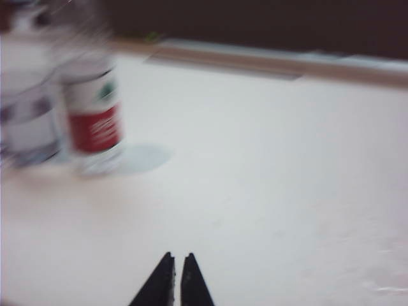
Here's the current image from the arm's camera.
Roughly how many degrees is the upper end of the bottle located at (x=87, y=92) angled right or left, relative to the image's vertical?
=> 10 degrees left
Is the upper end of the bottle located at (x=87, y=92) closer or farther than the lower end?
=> closer
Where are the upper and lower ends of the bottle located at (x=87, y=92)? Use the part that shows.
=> (x=71, y=0) and (x=101, y=173)
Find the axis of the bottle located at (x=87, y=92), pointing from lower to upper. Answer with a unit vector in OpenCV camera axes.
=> x=0.05, y=-0.84, z=-0.54
